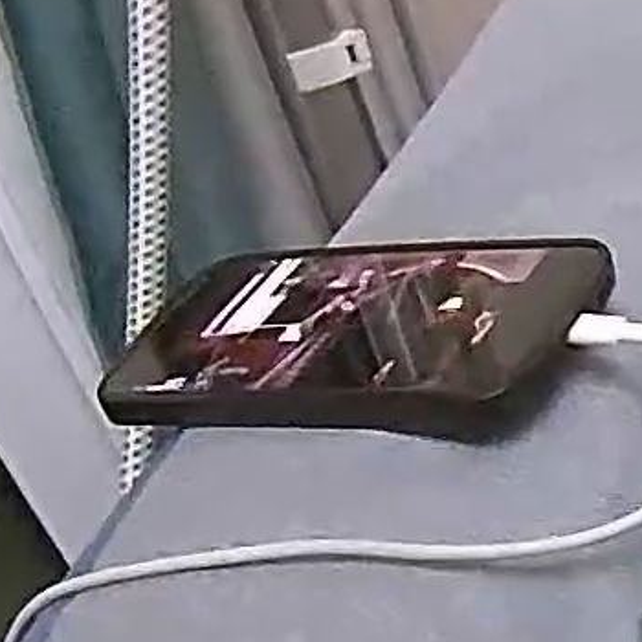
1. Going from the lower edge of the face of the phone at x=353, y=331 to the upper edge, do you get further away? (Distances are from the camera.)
yes
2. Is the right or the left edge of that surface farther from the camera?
left
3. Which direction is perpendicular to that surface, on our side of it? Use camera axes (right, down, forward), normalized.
x=-0.36, y=-0.81, z=-0.47
